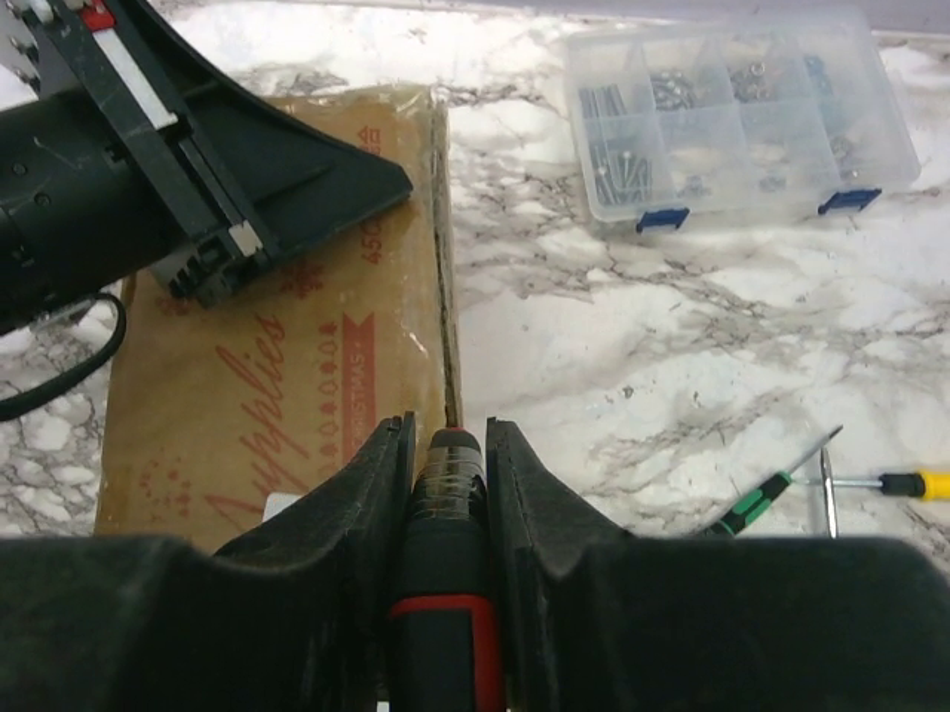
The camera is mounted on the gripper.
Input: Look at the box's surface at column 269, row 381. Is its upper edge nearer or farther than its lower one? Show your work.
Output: Normal (right, down, forward): [-0.02, -0.30, -0.95]
Result: Farther
